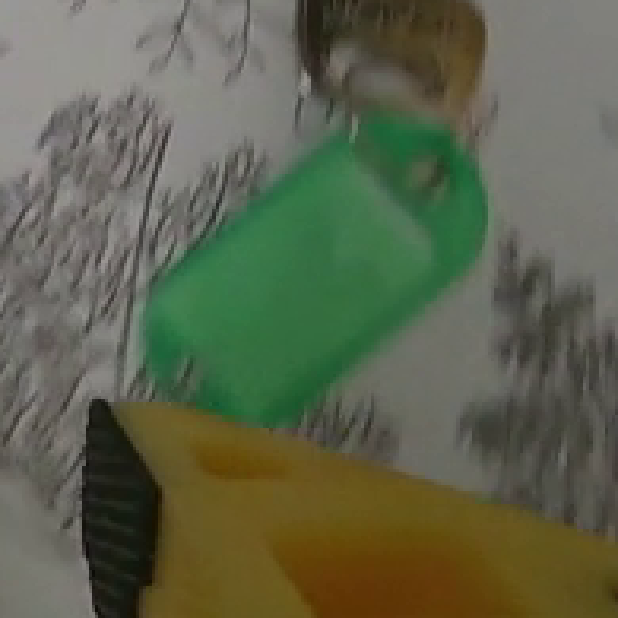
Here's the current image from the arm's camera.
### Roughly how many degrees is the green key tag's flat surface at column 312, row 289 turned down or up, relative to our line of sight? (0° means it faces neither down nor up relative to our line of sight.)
5 degrees up

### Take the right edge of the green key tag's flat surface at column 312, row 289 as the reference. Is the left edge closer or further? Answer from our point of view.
closer

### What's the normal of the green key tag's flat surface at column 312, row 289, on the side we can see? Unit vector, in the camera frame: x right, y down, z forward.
x=0.35, y=-0.06, z=-0.94

